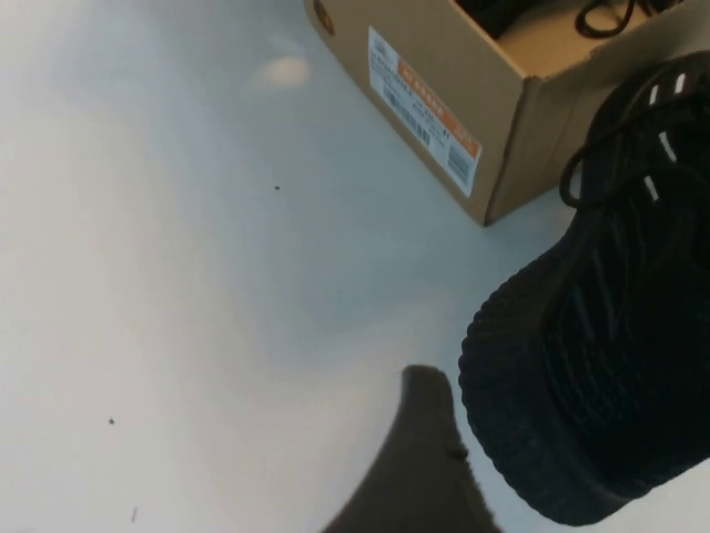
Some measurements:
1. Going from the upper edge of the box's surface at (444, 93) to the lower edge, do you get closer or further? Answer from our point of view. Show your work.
Normal (right, down, forward): x=-0.83, y=0.50, z=-0.25
Result: Further.
